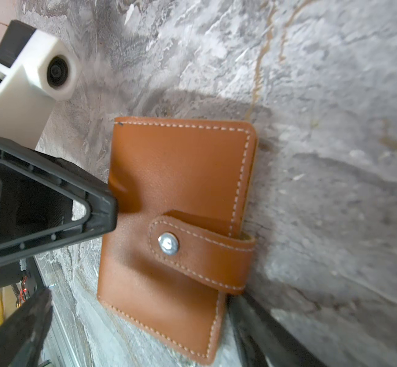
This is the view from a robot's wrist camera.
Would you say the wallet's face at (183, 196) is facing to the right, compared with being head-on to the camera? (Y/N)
N

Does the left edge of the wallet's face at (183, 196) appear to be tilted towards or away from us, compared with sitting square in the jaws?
away

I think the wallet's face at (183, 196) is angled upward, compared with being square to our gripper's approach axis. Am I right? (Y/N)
Y

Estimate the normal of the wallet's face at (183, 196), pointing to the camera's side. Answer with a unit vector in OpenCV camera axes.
x=-0.31, y=0.05, z=-0.95

